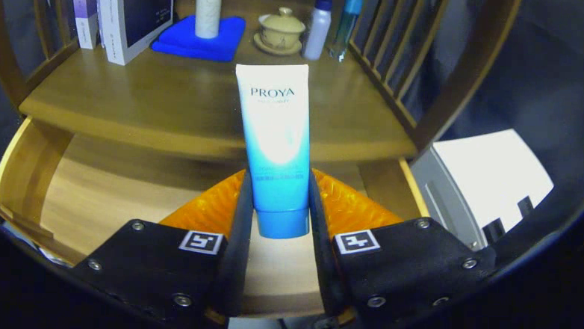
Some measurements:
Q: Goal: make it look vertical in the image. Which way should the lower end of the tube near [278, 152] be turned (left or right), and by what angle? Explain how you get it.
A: Ends: lower [282, 239]; upper [275, 64]
Result: Turn it left by 2°.
